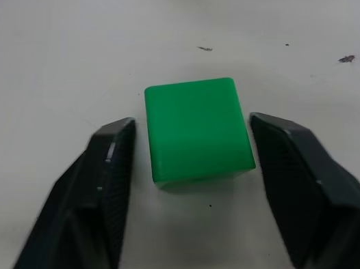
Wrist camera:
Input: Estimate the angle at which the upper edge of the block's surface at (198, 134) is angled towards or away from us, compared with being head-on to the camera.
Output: away from us by 17 degrees
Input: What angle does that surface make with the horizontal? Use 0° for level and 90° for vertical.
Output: 1 degree
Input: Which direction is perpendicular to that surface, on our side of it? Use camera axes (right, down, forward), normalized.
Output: [-0.01, -0.29, -0.96]
